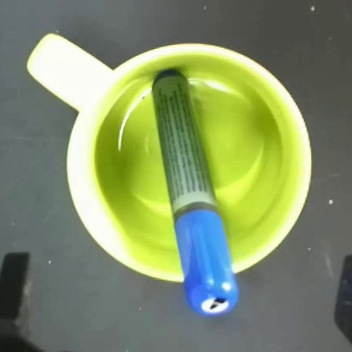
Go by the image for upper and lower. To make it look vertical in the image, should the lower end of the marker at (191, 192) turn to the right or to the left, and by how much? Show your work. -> Ends: lower (216, 314); upper (166, 70)
Result: Turn it left by 12°.
